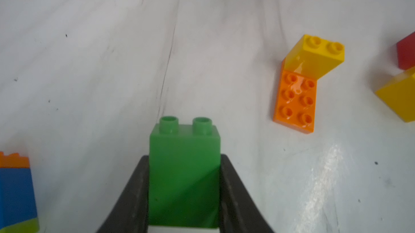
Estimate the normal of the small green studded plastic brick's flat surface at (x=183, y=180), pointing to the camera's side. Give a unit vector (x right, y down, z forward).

[0.10, 0.22, -0.97]

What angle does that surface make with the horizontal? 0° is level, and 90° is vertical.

25°

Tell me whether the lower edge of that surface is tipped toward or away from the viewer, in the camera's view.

away

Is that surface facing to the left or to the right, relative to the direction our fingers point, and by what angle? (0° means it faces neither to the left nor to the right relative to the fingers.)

left by 1°

